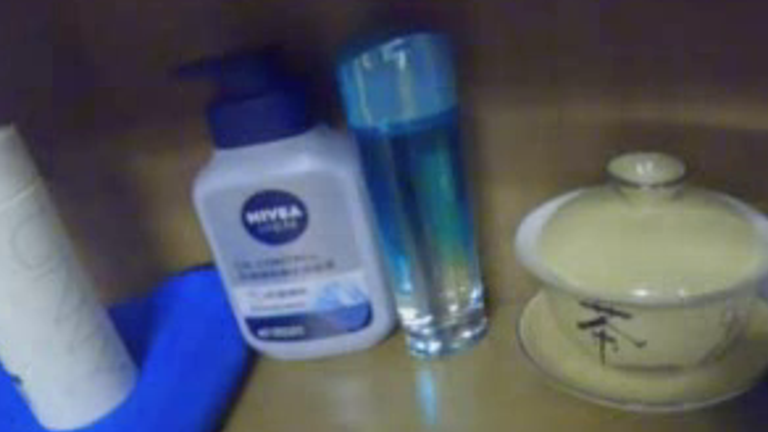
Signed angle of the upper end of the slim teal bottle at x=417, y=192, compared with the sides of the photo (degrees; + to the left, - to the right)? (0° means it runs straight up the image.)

11

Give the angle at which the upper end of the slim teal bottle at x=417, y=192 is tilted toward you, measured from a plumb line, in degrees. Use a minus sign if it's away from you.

1

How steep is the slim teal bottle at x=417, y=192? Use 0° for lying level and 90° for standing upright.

88°.

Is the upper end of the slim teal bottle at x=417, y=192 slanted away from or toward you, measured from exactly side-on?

Toward me.

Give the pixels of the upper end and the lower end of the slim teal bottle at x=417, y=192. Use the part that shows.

x=387, y=34 and x=448, y=354

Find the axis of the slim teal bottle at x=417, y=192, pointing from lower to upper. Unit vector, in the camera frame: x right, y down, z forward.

x=-0.18, y=-0.88, z=-0.44

